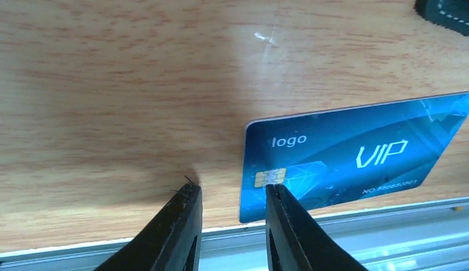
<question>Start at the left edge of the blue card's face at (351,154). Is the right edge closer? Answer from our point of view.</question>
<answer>Nope</answer>
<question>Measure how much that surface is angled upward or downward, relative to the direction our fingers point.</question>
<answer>11 deg down</answer>
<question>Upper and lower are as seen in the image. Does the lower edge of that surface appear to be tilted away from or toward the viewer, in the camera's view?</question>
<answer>Away</answer>
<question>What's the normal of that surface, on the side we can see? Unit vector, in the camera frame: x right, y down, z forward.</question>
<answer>(0.23, 0.68, -0.70)</answer>
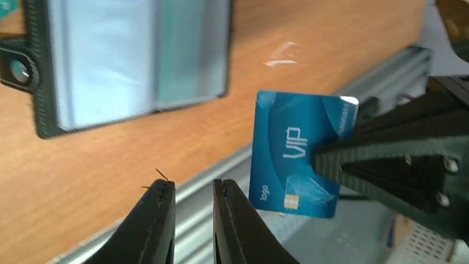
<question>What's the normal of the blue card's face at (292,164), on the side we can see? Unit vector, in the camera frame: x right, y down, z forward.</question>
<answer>(-0.04, 0.43, -0.90)</answer>
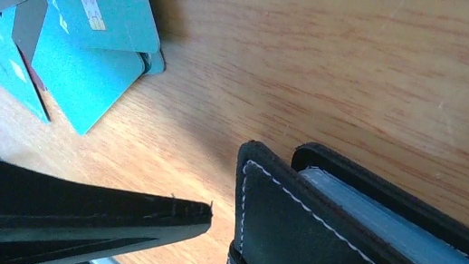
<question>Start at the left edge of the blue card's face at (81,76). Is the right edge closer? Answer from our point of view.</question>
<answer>Yep</answer>
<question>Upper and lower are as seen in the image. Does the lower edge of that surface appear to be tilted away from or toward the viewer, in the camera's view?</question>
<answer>Away</answer>
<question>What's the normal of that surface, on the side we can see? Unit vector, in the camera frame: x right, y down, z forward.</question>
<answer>(-0.69, 0.42, -0.59)</answer>
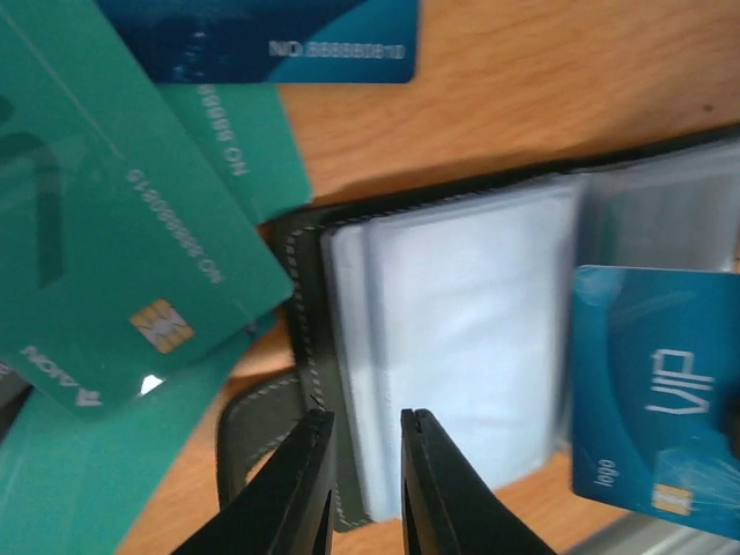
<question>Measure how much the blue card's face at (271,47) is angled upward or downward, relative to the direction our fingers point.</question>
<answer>3 deg up</answer>
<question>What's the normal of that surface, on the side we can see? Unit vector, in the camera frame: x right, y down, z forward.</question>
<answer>(0.35, 0.38, -0.86)</answer>
